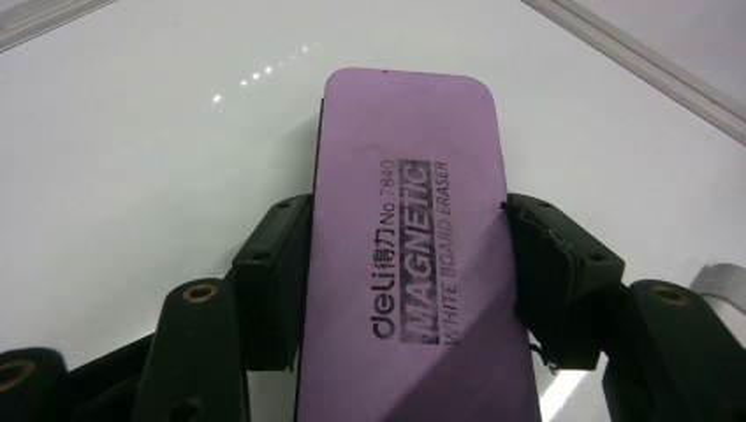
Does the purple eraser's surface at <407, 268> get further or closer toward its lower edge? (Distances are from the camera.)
closer
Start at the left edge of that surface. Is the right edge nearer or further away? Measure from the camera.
further away
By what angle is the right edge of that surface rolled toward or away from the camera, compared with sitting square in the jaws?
5° away from the camera
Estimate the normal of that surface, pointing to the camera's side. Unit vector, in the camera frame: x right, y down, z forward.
(0.08, -0.40, -0.91)
